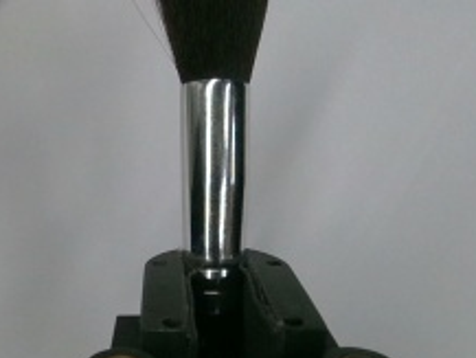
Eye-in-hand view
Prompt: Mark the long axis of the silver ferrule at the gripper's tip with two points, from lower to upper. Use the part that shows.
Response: 214,280 and 213,79

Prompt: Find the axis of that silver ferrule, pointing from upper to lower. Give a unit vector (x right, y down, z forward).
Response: (0.01, 1.00, 0.05)

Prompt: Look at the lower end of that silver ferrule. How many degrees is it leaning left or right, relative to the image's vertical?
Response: 0 degrees

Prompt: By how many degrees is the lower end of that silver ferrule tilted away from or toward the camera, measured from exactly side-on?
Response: 3 degrees away

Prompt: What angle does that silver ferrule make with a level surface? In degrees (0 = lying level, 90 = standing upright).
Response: 22 degrees

